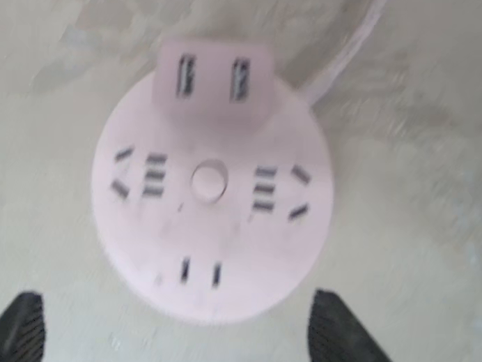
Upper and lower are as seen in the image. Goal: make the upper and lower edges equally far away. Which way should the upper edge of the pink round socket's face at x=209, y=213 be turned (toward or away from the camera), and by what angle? Turn it 6 deg away from the camera
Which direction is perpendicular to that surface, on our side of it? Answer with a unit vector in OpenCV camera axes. [0.01, 0.04, -1.00]
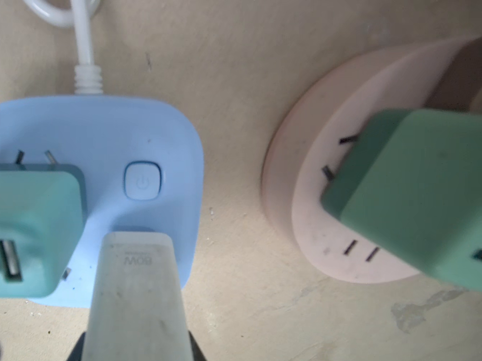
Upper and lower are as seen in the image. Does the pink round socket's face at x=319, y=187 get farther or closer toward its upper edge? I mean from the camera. Closer
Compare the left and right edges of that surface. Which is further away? The right edge
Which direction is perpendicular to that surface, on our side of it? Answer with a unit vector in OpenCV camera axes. [0.36, 0.31, -0.88]
